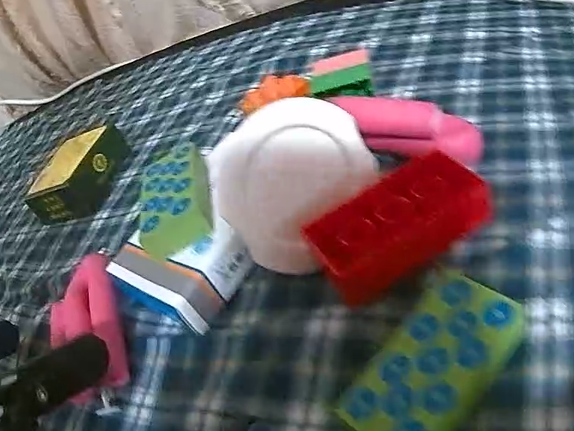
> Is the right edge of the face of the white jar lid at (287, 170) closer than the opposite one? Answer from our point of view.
no
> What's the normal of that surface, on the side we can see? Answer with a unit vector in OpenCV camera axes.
(0.16, 0.08, -0.98)
